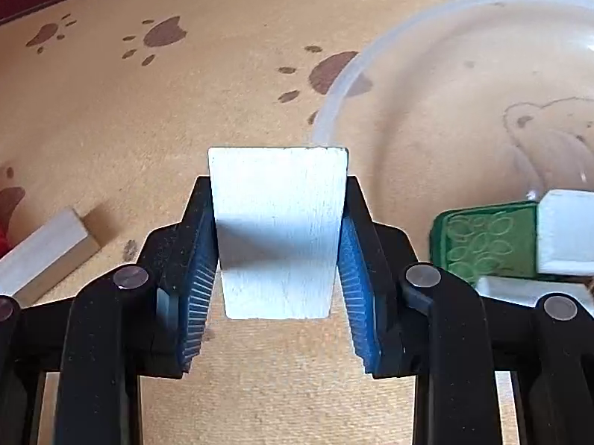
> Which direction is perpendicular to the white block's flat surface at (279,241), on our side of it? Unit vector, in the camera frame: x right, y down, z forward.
(0.03, 0.58, -0.81)
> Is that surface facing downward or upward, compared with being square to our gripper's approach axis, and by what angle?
Downward by 2 deg
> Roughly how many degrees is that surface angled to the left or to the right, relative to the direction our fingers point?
0 deg
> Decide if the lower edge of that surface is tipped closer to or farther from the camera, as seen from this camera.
Farther from the camera
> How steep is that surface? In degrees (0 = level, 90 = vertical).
68 deg
